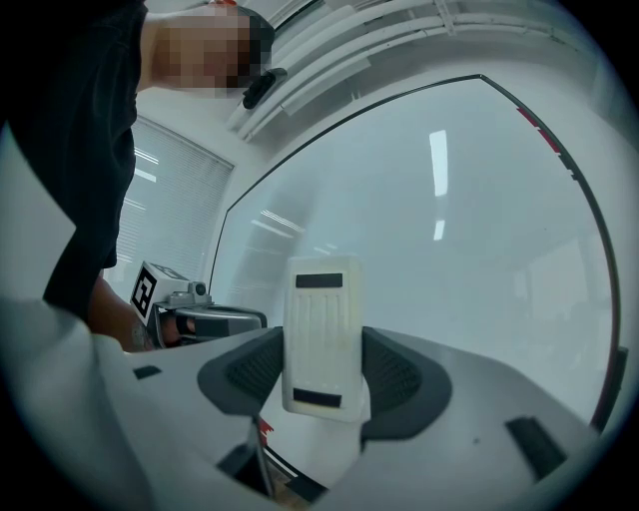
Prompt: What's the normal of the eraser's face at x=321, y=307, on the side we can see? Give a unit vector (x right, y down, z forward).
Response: [-0.24, -0.32, -0.92]

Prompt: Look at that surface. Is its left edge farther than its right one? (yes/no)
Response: yes

